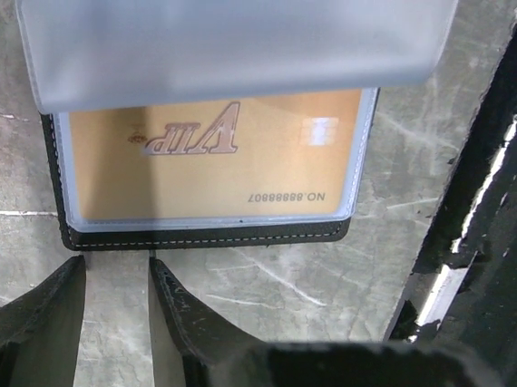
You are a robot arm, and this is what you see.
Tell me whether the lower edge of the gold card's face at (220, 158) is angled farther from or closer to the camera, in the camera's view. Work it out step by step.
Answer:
Normal (right, down, forward): (0.24, 0.41, -0.88)
Result: farther
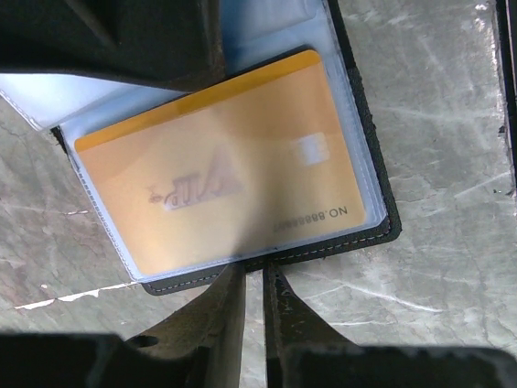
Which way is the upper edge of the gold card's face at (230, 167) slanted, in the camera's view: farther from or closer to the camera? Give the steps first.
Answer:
Normal (right, down, forward): (-0.19, 0.37, -0.91)
Result: closer
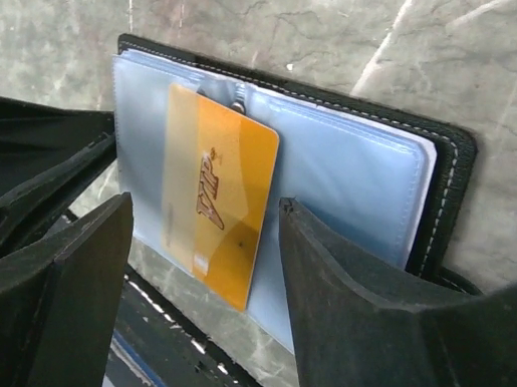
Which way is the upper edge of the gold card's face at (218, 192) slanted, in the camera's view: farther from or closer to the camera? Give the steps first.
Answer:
Normal (right, down, forward): (-0.64, 0.34, -0.69)
Result: closer
